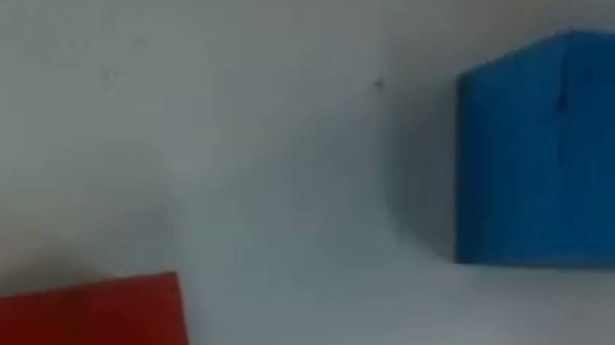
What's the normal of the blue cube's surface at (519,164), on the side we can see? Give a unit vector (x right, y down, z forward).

x=-0.93, y=-0.03, z=-0.37

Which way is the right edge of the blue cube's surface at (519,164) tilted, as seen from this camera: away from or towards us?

Towards us

